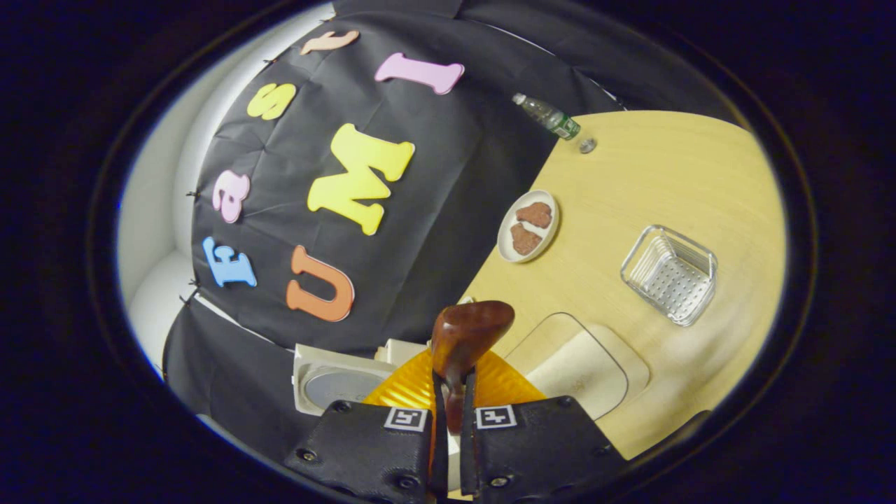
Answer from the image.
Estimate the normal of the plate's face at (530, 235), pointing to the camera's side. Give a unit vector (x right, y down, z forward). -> (-0.87, -0.33, -0.35)
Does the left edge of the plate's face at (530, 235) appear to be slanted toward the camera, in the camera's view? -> Nope
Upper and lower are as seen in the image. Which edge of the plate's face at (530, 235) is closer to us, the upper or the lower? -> Lower
